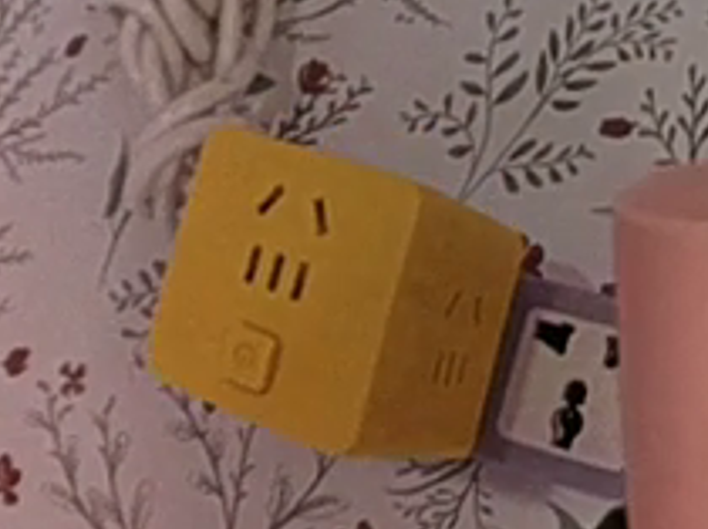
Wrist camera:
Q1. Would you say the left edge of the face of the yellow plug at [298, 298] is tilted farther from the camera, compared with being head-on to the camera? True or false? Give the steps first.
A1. Normal (right, down, forward): (-0.49, -0.16, -0.86)
Result: true

